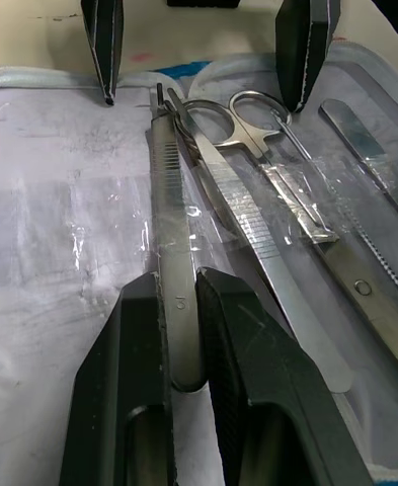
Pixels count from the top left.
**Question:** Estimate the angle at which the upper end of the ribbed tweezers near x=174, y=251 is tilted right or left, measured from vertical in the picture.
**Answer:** left by 6 degrees

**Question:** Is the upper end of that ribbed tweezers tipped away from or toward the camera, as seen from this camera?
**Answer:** away

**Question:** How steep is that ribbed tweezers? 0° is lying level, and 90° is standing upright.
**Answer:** 14 degrees

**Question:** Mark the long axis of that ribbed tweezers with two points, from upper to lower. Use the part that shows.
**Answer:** x=159, y=114 and x=188, y=391

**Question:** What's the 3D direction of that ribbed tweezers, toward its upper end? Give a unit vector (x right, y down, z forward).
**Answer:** x=-0.12, y=-0.71, z=0.70

